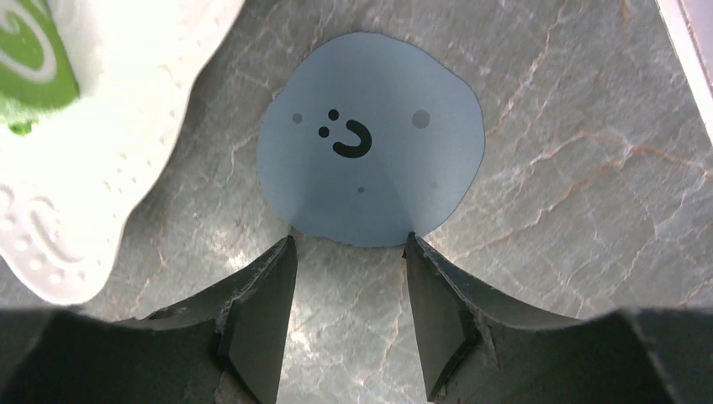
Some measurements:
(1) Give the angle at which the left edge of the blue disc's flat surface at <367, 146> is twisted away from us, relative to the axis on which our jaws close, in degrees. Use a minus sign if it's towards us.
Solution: -1
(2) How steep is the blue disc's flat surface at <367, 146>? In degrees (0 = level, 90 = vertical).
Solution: 0 degrees
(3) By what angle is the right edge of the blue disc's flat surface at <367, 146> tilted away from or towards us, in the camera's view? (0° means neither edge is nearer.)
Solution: away from us by 3 degrees
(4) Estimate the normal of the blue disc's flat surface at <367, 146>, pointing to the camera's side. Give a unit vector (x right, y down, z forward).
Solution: [0.02, 0.23, -0.97]
